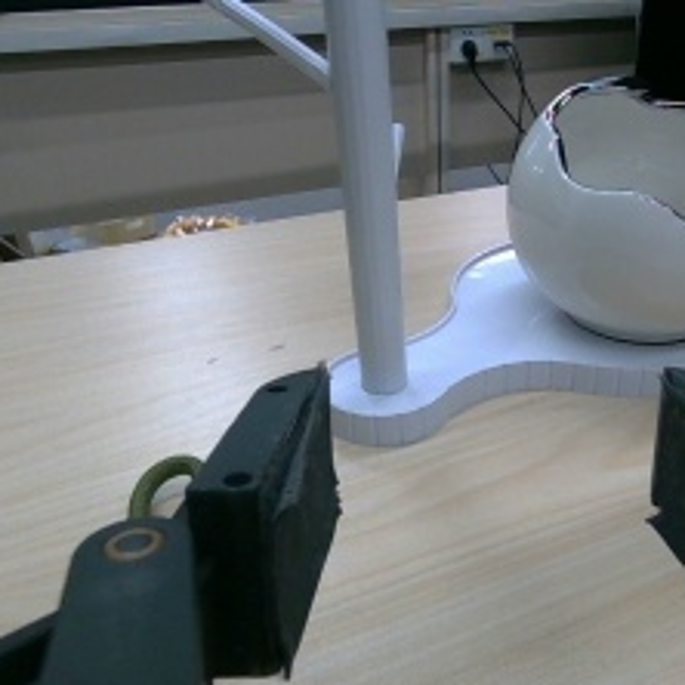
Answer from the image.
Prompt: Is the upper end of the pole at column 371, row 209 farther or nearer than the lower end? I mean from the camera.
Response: Nearer.

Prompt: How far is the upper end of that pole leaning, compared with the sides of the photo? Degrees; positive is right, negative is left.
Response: -5

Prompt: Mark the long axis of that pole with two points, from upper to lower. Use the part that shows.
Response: column 352, row 0 and column 388, row 393

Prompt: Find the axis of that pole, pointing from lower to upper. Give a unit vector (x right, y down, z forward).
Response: [-0.11, -0.86, -0.49]

